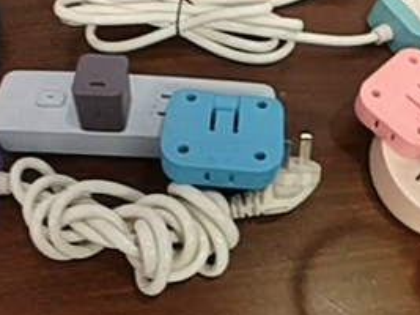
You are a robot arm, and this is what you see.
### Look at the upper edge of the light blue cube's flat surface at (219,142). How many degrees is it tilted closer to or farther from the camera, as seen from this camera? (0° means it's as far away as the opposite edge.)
Farther from the camera by 39°.

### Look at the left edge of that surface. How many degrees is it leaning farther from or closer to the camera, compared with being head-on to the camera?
Closer to the camera by 5°.

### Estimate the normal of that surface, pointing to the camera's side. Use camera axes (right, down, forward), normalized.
[0.05, -0.60, -0.80]

